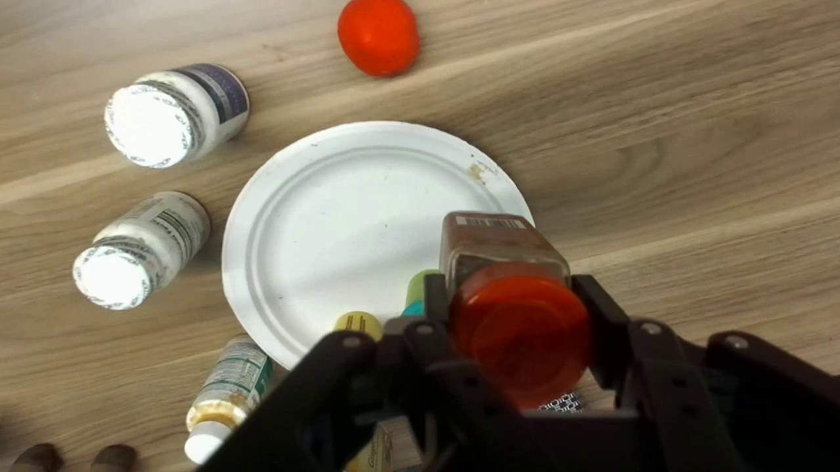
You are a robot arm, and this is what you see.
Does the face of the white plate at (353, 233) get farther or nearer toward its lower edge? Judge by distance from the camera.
farther
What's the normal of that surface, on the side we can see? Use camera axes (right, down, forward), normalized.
(0.03, 0.43, -0.90)
